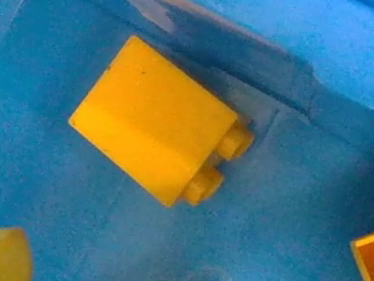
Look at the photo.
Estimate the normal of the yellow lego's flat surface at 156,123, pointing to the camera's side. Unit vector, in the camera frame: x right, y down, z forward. [-0.18, -0.03, -0.98]
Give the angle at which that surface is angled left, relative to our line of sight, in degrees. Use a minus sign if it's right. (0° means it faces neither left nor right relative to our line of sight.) 14
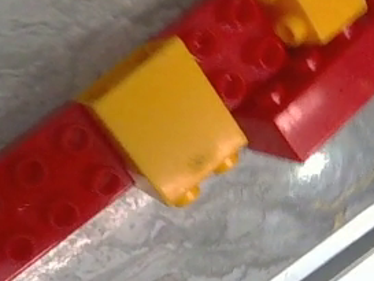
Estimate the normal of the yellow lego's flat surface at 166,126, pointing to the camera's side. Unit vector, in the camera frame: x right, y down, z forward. [0.39, 0.12, -0.91]
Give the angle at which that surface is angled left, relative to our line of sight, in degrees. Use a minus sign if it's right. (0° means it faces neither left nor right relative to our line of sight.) -21
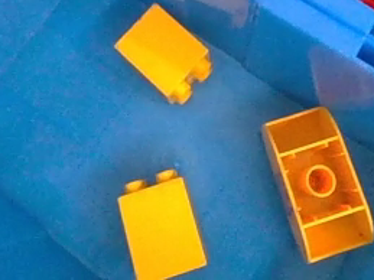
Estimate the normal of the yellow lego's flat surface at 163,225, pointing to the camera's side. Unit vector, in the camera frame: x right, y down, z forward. [-0.04, -0.07, -1.00]
